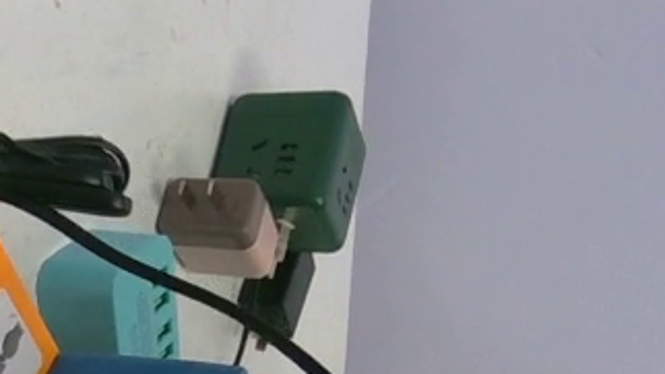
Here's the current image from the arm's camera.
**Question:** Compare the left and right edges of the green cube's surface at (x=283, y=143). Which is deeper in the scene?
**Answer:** Left

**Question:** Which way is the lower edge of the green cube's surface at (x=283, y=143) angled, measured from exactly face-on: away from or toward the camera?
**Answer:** Toward

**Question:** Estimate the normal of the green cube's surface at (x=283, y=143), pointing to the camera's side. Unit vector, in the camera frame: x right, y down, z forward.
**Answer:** [-0.14, -0.51, -0.85]

